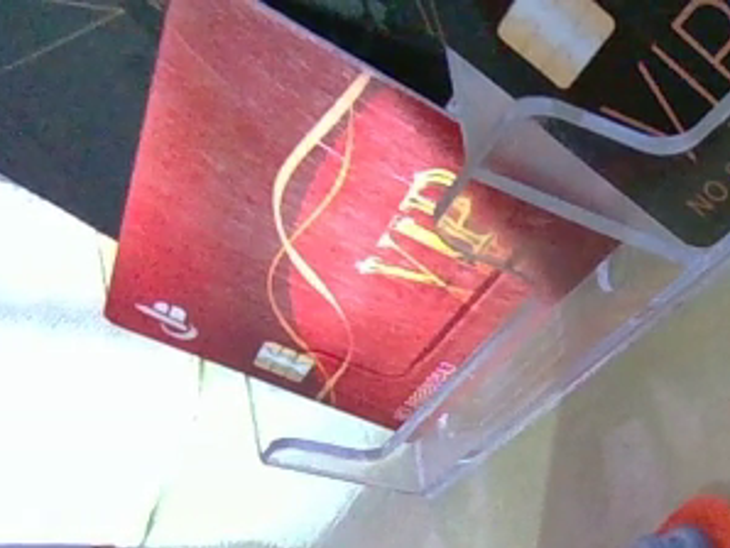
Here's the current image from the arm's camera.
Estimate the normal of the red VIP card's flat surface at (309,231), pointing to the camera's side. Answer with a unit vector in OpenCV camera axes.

(-0.28, 0.79, -0.54)

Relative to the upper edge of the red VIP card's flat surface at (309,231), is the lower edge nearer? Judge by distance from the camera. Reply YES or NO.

NO

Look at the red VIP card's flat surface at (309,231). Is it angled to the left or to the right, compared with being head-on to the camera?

left

